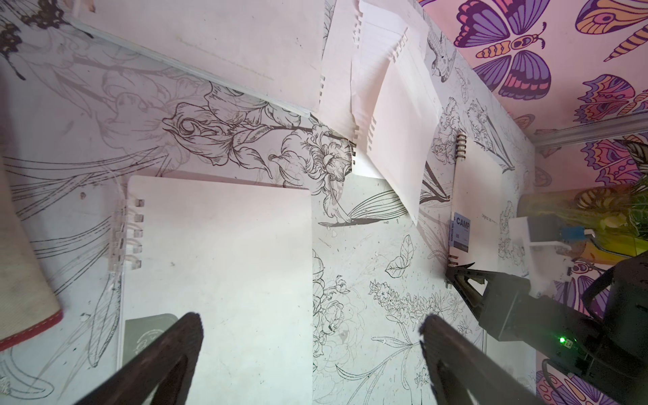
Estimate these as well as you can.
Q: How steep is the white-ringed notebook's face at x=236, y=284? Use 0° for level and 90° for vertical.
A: 1°
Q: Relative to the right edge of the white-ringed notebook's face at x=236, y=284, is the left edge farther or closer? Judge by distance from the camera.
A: closer
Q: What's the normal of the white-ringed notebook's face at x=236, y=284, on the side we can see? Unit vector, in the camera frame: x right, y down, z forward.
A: [0.58, -0.08, -0.81]
